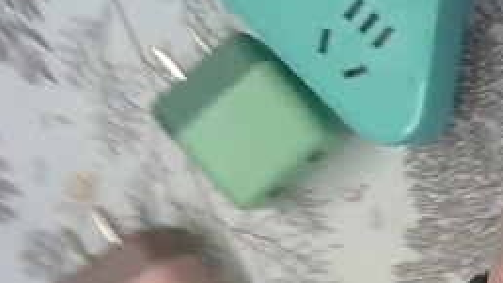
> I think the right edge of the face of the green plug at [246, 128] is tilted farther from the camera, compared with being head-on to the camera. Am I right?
No
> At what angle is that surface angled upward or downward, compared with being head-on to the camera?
2 degrees up
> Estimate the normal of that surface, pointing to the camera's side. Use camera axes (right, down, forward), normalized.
(-0.33, -0.03, -0.94)
